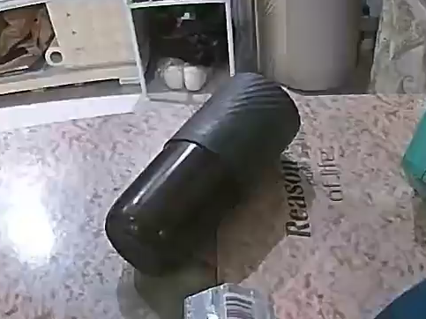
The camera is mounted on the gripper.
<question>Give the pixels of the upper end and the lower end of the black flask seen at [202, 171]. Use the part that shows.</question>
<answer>[277, 82] and [127, 263]</answer>
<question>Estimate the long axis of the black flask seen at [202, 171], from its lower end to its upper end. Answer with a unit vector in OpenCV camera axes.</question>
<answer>[0.56, -0.68, 0.47]</answer>
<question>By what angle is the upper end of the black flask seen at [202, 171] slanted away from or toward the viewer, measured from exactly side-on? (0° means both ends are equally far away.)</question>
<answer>27 deg away</answer>
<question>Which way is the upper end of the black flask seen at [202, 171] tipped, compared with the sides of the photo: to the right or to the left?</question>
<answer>right</answer>
